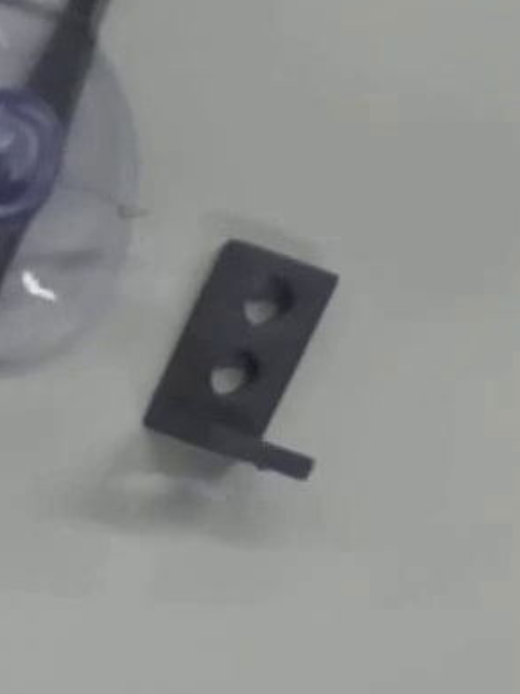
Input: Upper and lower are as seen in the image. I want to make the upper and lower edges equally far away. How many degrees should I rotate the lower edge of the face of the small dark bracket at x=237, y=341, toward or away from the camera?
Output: Turn it toward the camera by 3 degrees
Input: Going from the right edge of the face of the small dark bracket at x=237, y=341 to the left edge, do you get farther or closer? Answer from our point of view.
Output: Closer
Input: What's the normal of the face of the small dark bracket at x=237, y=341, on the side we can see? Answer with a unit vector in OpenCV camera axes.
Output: x=0.39, y=0.06, z=-0.92
